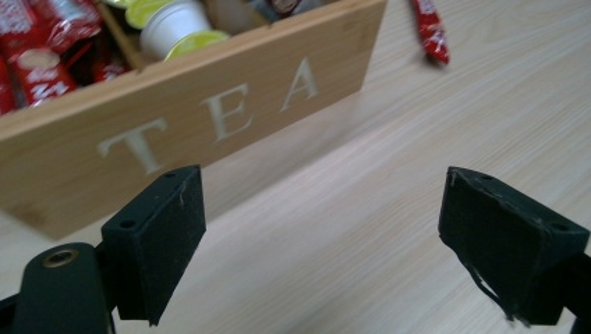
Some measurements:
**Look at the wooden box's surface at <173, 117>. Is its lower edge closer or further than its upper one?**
Further

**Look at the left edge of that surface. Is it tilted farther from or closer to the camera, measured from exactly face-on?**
Closer

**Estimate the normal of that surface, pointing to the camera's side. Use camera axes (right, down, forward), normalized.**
x=0.59, y=0.69, z=-0.43

